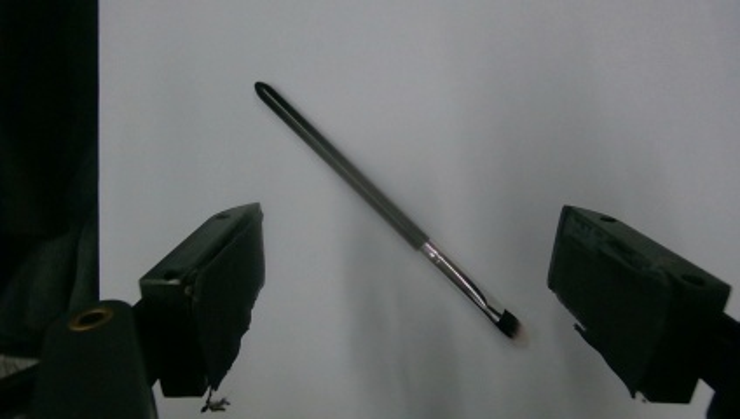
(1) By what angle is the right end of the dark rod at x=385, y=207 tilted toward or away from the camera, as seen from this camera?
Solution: Toward the camera by 9 degrees
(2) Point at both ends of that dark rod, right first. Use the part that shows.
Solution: x=518, y=335 and x=257, y=83
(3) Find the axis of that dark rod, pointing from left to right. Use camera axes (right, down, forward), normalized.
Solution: [0.71, 0.69, -0.15]
